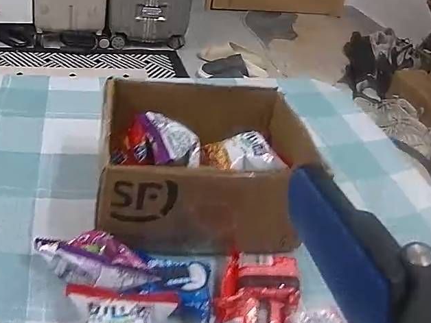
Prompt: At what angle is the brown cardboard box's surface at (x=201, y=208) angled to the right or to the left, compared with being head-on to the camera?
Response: 10 deg to the right

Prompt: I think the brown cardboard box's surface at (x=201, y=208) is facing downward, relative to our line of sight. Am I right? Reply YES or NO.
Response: YES

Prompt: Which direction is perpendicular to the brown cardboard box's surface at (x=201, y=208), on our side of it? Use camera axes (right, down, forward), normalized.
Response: [0.16, 0.61, -0.78]

